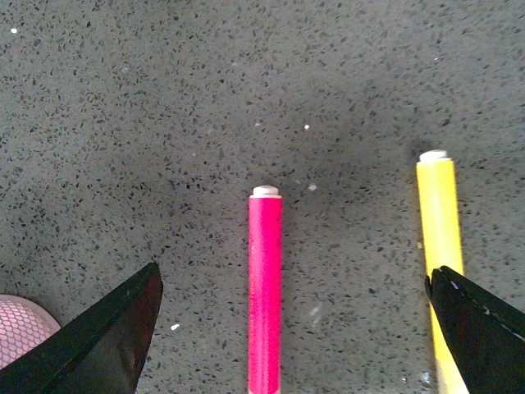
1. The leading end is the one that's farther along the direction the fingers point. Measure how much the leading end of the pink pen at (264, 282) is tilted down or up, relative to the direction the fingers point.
up by 59°
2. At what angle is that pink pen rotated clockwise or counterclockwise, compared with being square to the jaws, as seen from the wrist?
0°
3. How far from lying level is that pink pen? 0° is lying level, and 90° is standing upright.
1°
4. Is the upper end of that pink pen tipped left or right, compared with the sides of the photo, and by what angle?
right by 1°
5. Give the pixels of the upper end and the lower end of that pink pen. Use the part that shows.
(265, 185) and (262, 393)
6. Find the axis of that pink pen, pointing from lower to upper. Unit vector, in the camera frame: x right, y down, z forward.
x=0.01, y=-1.00, z=0.03
